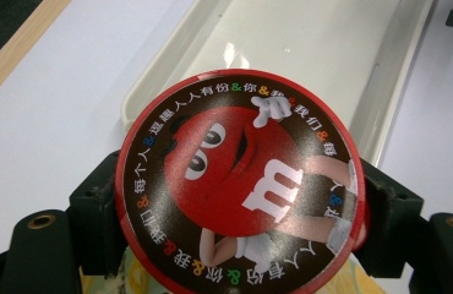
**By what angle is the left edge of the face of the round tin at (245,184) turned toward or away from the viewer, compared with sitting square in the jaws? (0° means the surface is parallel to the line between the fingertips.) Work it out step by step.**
Normal (right, down, forward): (0.02, -0.27, -0.96)
Line between the fingertips: (1.00, 0.00, 0.07)
Result: away from the viewer by 3 degrees

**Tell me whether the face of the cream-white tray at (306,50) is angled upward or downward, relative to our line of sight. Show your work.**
Normal (right, down, forward): (-0.06, -0.34, -0.94)
Result: upward

